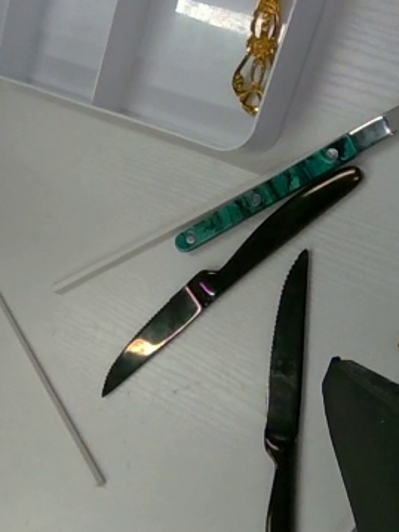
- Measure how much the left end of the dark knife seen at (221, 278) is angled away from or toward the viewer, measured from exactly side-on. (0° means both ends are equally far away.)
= Away by 26 degrees
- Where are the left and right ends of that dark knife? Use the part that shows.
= (95, 385) and (355, 164)
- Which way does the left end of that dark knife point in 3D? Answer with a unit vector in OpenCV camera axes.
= [-0.68, 0.60, 0.42]
